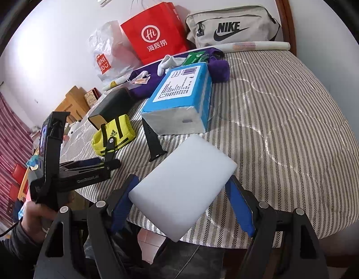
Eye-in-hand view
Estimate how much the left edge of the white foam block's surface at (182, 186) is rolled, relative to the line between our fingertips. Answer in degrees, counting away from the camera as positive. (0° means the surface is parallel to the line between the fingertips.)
-3

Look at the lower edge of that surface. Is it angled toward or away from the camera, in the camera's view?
toward

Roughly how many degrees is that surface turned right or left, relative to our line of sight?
right by 4 degrees

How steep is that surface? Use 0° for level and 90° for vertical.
24 degrees

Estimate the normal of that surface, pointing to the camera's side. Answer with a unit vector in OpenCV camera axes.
x=0.04, y=-0.56, z=-0.83

